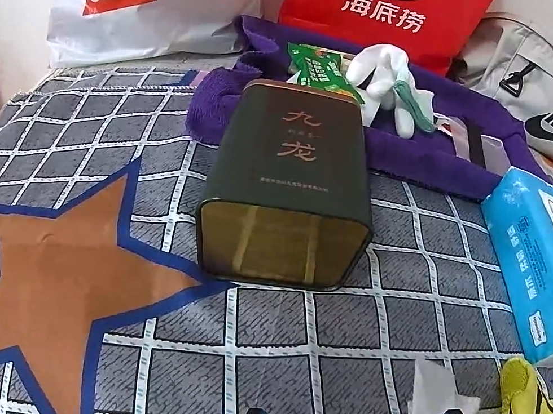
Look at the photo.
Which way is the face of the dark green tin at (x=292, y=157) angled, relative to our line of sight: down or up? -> Up
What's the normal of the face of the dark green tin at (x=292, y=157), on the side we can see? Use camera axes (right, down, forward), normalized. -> (0.15, -0.68, -0.72)
